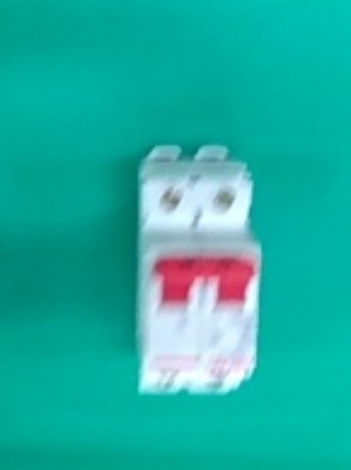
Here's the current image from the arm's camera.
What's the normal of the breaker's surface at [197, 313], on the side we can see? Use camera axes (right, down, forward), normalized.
(0.07, 0.38, -0.92)
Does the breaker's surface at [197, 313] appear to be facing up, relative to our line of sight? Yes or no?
no
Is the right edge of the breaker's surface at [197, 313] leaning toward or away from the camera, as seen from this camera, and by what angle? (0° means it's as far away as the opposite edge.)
6 degrees away
